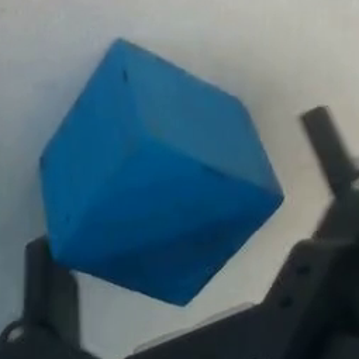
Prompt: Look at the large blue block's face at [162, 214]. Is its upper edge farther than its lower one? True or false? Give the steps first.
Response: Normal (right, down, forward): [0.21, 0.63, -0.75]
Result: false

